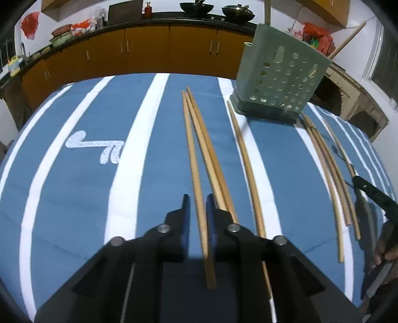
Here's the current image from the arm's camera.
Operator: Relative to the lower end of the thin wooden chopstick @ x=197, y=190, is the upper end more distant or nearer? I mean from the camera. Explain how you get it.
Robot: Ends: upper x=183, y=91; lower x=212, y=288
Axis, lower to upper (right, down, forward): [-0.14, -0.81, 0.58]
Result: more distant
